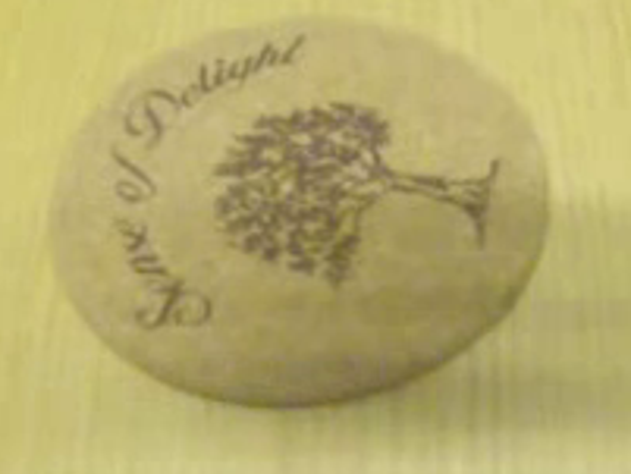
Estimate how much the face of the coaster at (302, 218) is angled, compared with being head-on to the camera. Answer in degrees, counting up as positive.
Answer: 33
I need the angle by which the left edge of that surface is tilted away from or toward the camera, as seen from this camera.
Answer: 6° away from the camera
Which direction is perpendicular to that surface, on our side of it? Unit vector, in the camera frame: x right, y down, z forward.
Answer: [-0.08, -0.53, -0.85]
